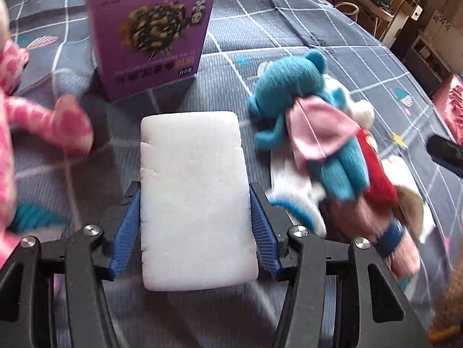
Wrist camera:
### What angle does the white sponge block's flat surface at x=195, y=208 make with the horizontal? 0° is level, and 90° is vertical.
10 degrees

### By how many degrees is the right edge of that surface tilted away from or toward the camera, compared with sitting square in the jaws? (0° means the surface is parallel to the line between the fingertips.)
away from the camera by 1 degree

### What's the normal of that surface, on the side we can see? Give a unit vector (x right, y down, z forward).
(0.19, -0.26, -0.95)

